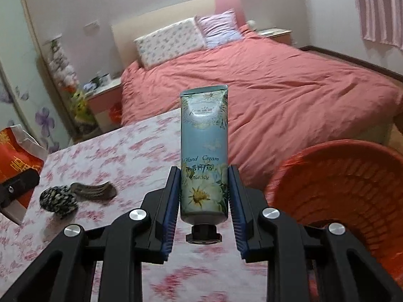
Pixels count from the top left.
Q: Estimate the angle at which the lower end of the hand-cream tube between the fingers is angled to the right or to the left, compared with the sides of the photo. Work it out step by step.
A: Ends: lower <203, 243>; upper <205, 85>
Result: Left by 1°
